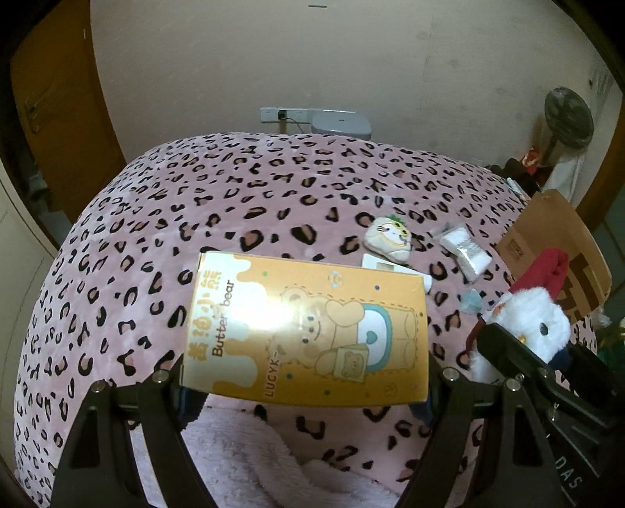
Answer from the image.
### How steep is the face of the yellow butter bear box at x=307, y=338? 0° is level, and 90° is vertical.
15 degrees

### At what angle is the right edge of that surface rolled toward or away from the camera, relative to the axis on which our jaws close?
5 degrees away

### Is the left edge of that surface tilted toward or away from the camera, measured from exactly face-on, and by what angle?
6 degrees toward

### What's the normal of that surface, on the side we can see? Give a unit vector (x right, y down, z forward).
x=0.12, y=-0.40, z=-0.91

